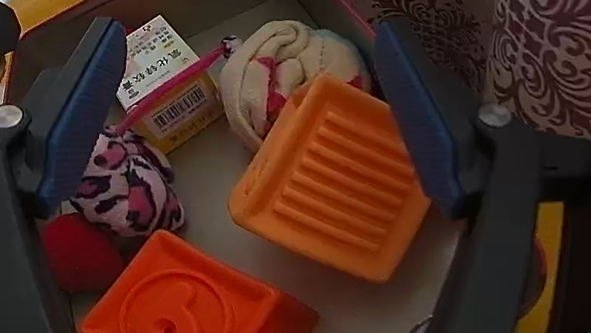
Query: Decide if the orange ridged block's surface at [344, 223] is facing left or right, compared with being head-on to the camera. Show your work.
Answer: Normal (right, down, forward): [0.16, 0.01, -0.99]
Result: Right
